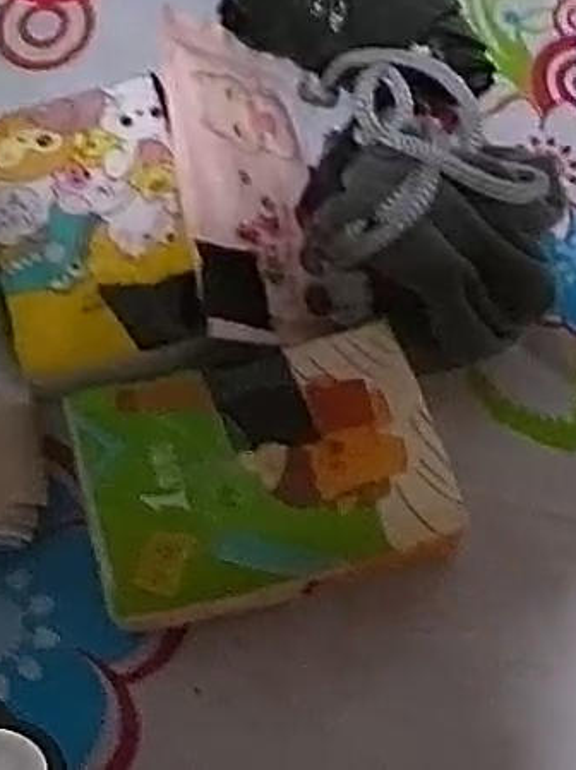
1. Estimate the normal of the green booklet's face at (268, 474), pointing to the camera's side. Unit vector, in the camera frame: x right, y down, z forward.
[0.02, -0.37, -0.93]
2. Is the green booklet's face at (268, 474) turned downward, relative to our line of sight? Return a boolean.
false
